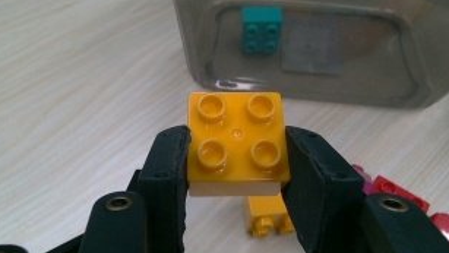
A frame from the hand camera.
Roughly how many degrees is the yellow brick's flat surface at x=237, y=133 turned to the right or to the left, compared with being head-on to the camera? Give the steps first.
Normal (right, down, forward): x=0.04, y=-0.45, z=-0.89
Result: 5° to the right

